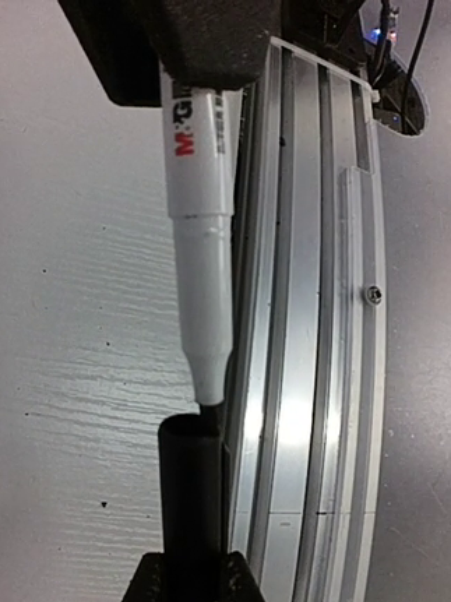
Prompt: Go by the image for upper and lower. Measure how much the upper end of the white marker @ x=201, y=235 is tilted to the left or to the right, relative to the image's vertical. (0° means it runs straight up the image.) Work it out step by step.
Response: Ends: upper x=189, y=66; lower x=212, y=404
Result: 4 deg left

